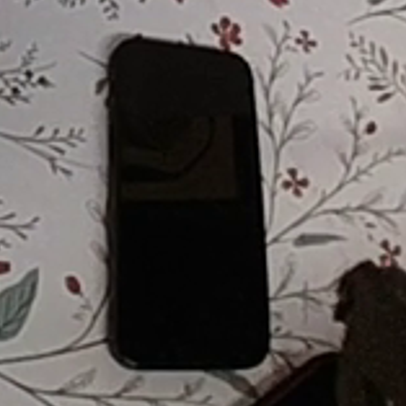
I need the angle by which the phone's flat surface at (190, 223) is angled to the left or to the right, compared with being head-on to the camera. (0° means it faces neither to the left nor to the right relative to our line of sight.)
right by 26 degrees
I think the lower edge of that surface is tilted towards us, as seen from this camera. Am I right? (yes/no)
yes
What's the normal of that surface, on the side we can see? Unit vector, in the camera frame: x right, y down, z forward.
x=0.44, y=-0.26, z=-0.86
